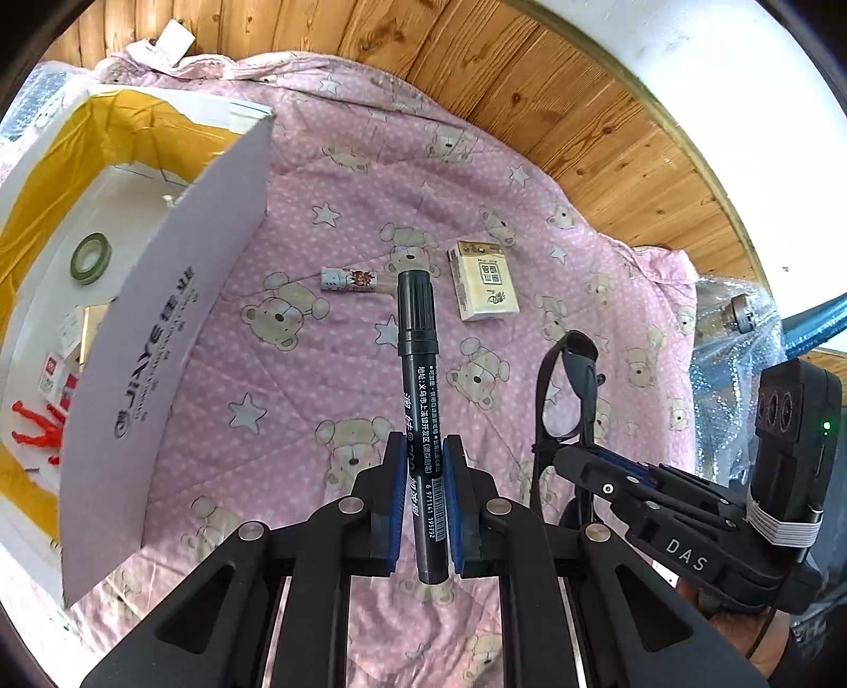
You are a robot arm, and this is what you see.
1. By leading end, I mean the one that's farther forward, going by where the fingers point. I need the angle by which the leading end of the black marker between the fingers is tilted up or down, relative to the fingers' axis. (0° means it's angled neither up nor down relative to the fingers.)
Up by 71°
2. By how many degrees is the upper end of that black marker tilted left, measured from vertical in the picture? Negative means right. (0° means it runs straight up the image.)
4
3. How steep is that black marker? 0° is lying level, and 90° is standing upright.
9°
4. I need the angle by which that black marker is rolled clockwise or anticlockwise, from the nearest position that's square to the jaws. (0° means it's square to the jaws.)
Anticlockwise by 5°
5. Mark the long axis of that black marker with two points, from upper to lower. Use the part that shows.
(412, 269) and (435, 585)
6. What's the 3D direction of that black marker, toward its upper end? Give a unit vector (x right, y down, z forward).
(-0.07, -0.99, 0.10)
